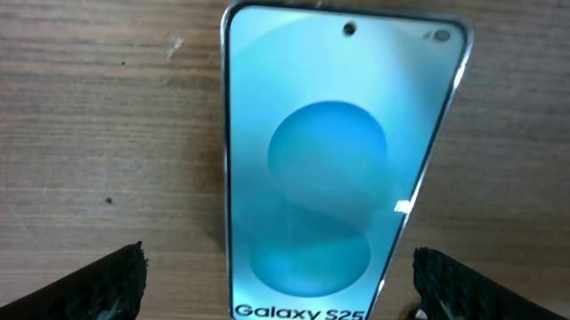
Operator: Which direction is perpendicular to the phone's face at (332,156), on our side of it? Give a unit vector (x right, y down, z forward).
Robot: [0.00, 0.47, -0.88]
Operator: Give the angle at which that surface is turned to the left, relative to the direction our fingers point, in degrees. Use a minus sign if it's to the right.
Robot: 0
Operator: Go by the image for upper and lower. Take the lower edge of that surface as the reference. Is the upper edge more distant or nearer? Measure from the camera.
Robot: nearer
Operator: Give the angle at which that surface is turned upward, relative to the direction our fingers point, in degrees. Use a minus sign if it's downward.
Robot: -2
